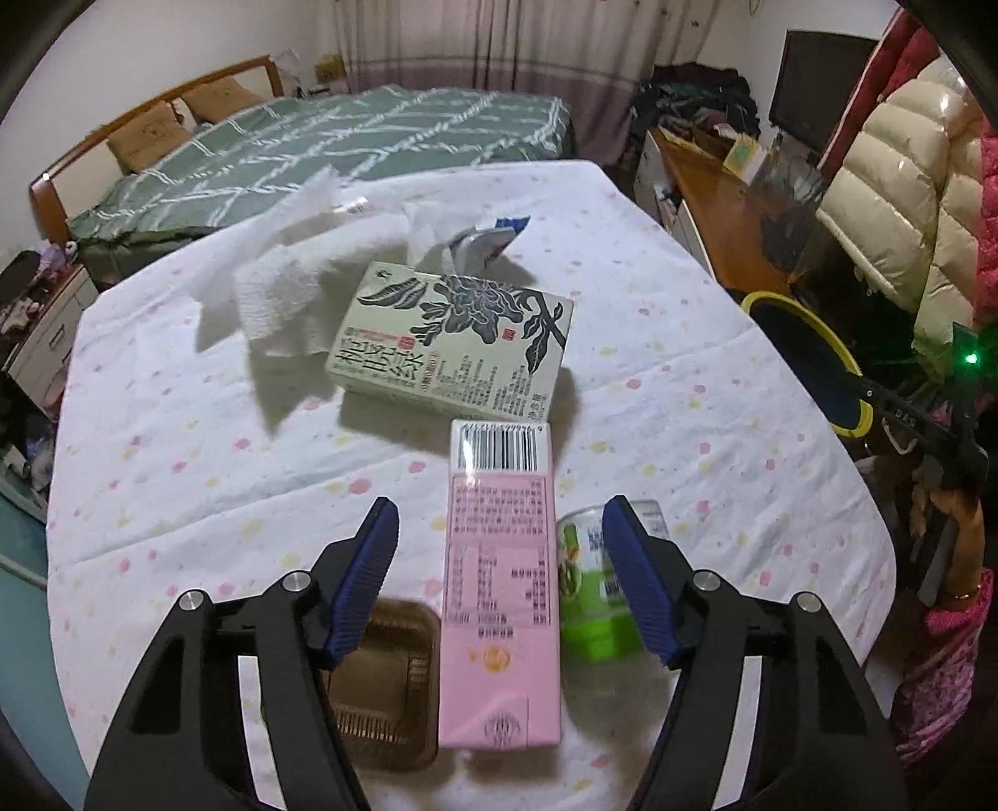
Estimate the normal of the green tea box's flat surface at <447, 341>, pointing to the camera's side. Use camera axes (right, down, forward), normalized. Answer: (-0.02, -0.27, -0.96)
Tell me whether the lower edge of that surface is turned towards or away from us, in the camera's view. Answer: Towards.
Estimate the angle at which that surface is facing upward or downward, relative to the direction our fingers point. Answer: 30° up.
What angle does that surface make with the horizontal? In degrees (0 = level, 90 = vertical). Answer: 20°.
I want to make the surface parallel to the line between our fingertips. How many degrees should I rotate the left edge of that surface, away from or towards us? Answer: Turn it 2° towards us.
